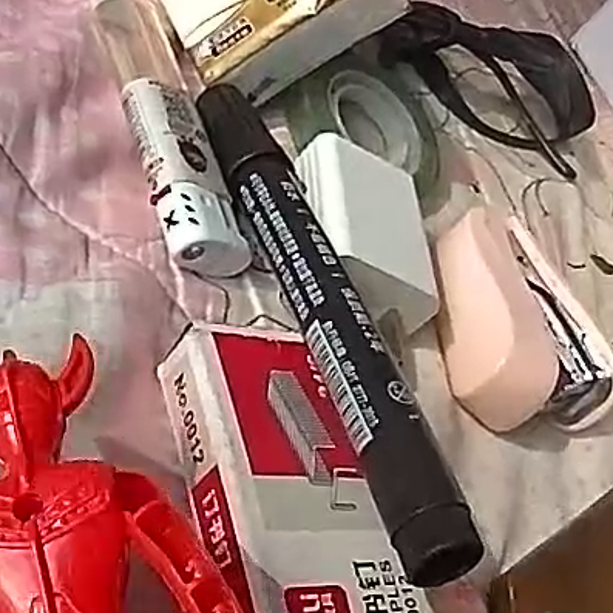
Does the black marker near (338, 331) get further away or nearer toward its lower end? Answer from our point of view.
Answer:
nearer
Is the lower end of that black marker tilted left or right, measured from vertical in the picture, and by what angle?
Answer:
27° right
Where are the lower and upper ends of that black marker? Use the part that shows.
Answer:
(454, 579) and (207, 89)
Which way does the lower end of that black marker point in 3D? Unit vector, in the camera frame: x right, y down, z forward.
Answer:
(0.33, 0.68, -0.65)
